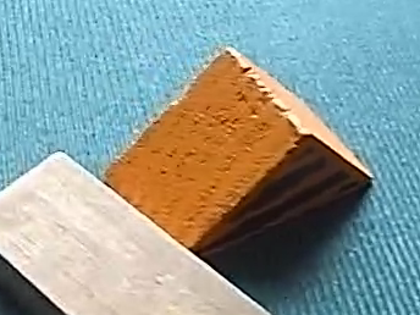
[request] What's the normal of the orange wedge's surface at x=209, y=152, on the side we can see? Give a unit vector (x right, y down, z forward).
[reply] (-0.47, -0.27, -0.84)
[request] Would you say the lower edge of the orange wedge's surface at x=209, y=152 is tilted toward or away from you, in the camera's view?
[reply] toward me
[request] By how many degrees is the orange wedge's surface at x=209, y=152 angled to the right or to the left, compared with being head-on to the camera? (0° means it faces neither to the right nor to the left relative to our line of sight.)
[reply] 30° to the left
